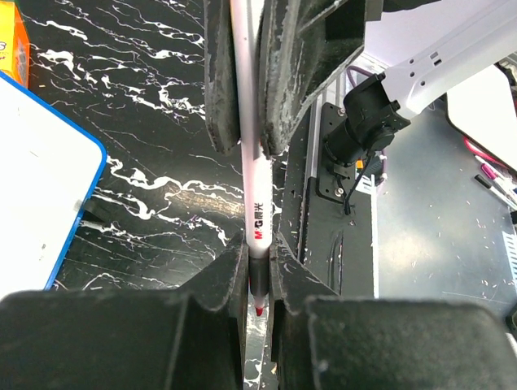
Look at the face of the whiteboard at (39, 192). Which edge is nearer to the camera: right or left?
The left edge

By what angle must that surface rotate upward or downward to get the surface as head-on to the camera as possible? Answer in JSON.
{"turn": "down", "degrees": 8}

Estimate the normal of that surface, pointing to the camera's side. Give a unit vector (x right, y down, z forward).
[0.87, -0.12, -0.48]

